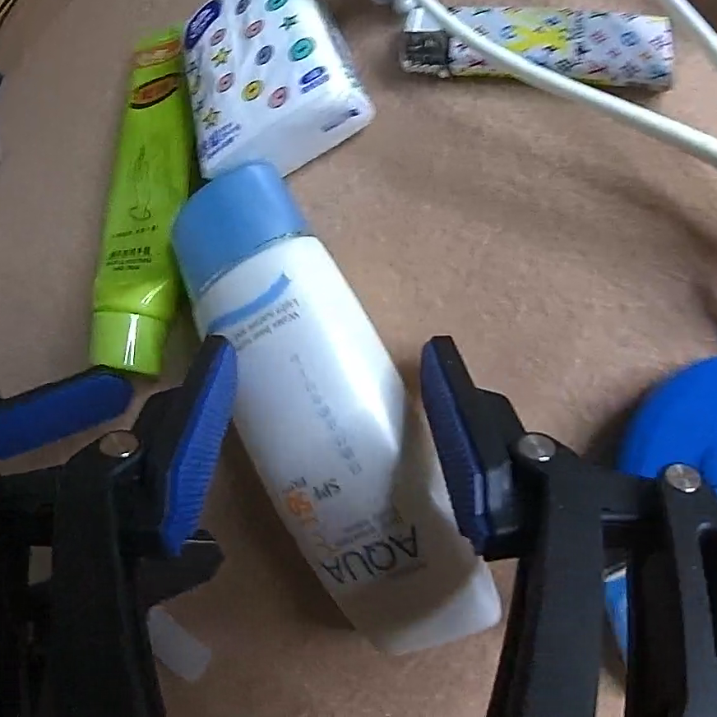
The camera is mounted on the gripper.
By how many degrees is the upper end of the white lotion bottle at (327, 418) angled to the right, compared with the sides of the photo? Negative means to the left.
-25
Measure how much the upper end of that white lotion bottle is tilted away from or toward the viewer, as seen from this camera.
6° away.
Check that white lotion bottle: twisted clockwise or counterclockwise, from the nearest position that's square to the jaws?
CCW.
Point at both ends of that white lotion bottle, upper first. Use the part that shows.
(221, 174) and (444, 650)
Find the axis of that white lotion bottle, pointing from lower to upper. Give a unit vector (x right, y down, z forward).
[-0.43, -0.89, 0.16]
